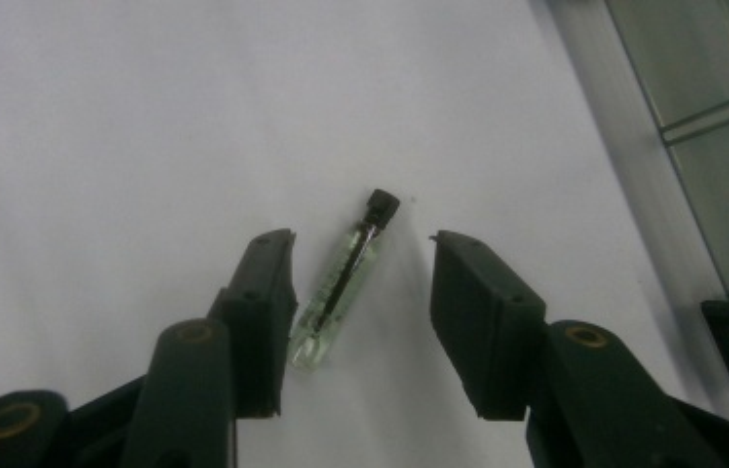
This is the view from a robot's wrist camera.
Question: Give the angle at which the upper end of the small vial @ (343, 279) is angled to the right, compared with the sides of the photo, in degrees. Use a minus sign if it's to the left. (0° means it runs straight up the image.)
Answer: 28

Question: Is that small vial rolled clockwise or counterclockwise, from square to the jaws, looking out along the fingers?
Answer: CW.

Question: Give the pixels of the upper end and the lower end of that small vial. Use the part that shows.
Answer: (388, 193) and (297, 367)

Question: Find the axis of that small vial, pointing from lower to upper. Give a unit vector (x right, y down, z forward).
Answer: [0.46, -0.89, 0.06]

